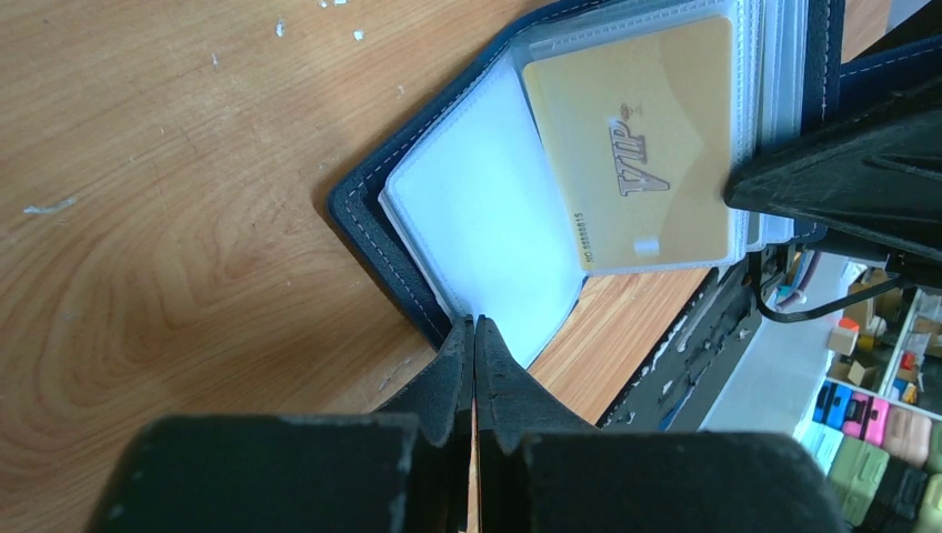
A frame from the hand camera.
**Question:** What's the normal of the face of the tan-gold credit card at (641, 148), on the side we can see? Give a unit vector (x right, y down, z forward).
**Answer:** x=-0.25, y=0.64, z=-0.73

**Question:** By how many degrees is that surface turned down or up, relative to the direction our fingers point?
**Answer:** 9° up.

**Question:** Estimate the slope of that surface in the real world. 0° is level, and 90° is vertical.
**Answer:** 62°.

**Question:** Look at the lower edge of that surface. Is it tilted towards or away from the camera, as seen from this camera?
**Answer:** Away.

